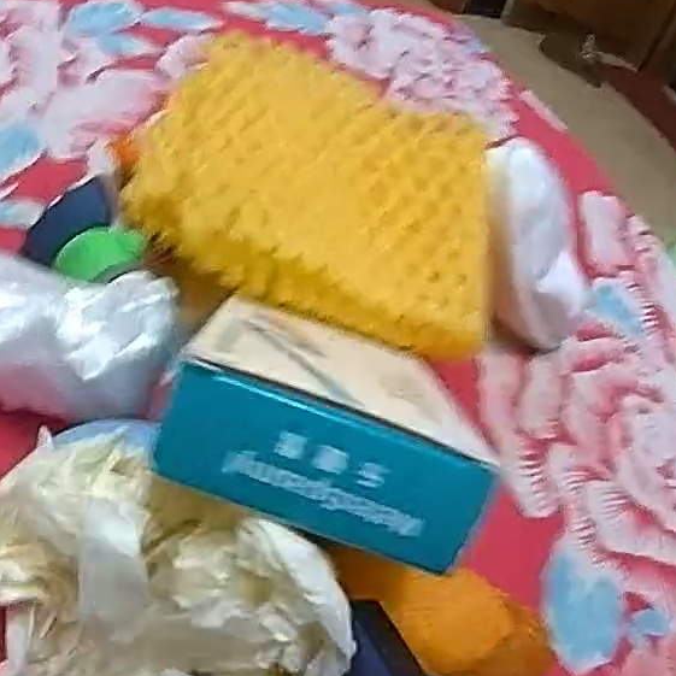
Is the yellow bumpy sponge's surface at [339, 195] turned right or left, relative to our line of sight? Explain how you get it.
Normal (right, down, forward): x=0.42, y=-0.42, z=-0.80
Result: Right.
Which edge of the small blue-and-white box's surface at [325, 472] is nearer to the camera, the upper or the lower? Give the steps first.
Normal (right, down, forward): x=0.05, y=0.22, z=-0.97
Result: Upper.
